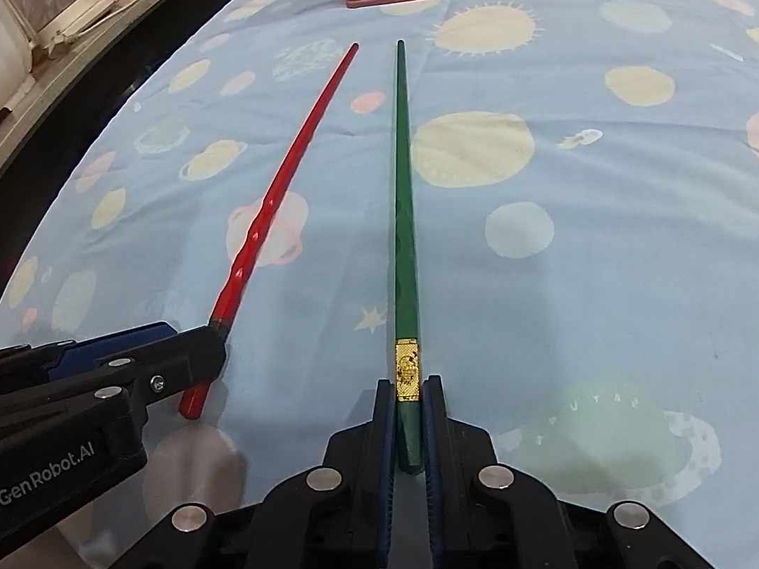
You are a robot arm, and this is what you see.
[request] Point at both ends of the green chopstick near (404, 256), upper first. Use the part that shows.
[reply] (400, 40) and (410, 473)
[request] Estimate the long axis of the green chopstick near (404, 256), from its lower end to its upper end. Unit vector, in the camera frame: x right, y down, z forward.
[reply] (0.01, -0.83, 0.55)
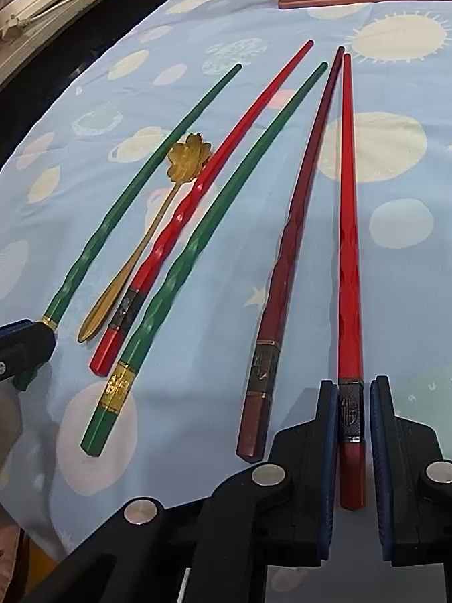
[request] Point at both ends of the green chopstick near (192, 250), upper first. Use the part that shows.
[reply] (326, 62) and (88, 454)
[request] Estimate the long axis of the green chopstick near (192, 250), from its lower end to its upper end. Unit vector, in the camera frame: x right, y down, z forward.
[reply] (0.46, -0.85, 0.27)
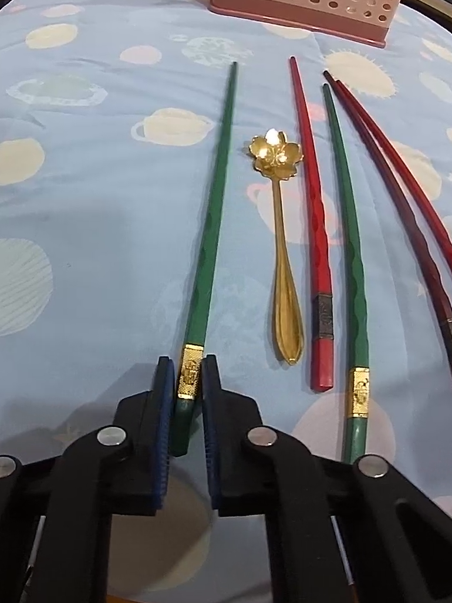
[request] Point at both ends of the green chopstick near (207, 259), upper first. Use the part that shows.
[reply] (234, 62) and (175, 456)
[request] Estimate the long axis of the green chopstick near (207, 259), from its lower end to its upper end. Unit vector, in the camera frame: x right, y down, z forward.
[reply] (0.11, -0.91, 0.40)
